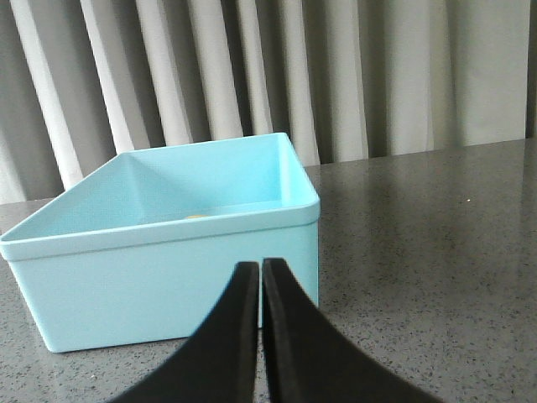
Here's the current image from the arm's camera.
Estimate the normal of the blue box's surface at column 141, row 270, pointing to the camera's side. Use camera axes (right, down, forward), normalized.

x=0.04, y=0.40, z=-0.92

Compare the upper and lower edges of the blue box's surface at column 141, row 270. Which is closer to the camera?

upper

